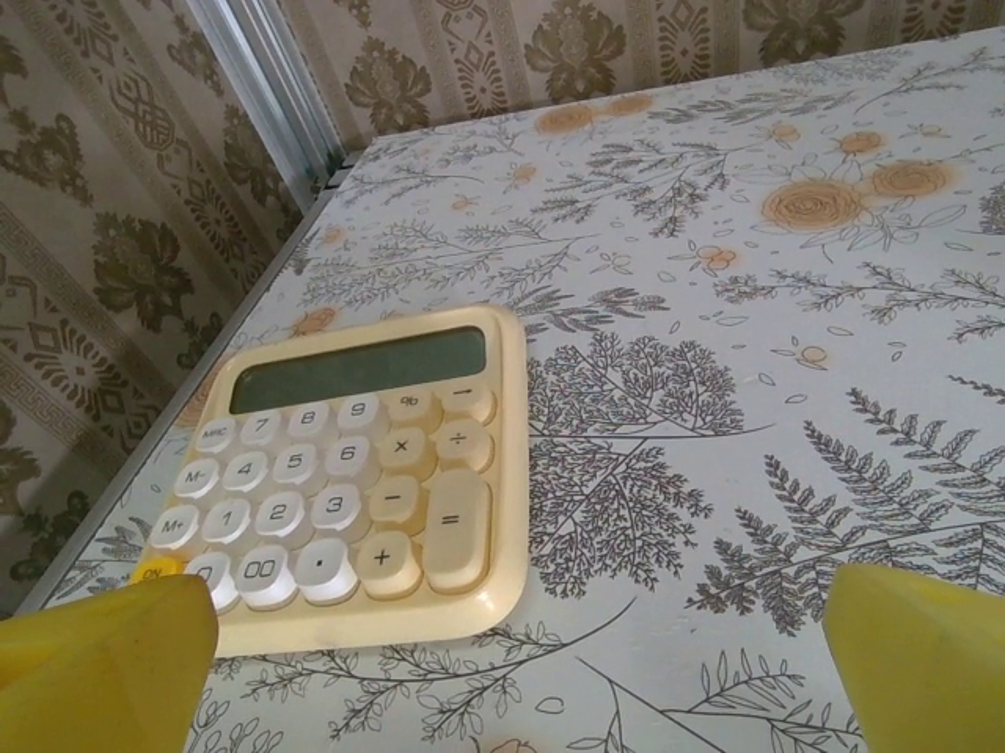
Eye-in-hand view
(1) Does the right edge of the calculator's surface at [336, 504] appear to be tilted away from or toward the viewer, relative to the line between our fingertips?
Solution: Toward.
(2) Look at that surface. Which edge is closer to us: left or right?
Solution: Right.
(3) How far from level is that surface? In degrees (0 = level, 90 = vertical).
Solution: 2 degrees.
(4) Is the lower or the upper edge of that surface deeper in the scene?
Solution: Upper.
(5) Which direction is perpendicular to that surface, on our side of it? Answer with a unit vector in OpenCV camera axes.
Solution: (-0.24, -0.71, -0.66)
